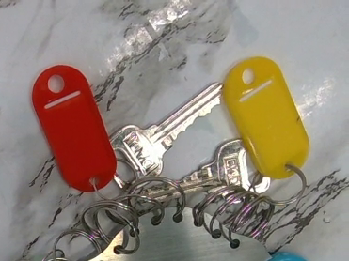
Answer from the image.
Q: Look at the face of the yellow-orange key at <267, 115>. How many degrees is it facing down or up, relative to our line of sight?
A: 2 degrees down
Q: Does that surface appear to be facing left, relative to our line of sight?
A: No
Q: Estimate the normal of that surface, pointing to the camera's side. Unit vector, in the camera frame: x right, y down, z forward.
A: [0.30, 0.04, -0.95]
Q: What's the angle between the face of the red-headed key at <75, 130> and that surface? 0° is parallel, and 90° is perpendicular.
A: 1 degree
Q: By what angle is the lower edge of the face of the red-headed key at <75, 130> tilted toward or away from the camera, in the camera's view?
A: 2 degrees away
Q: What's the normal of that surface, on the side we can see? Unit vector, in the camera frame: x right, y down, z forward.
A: [0.29, 0.05, -0.96]
